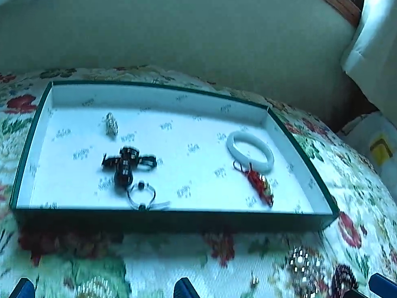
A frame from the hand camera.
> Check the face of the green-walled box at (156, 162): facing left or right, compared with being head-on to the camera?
right
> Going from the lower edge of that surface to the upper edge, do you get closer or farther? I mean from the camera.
farther
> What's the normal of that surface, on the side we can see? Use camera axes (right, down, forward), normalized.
[0.31, -0.76, -0.57]
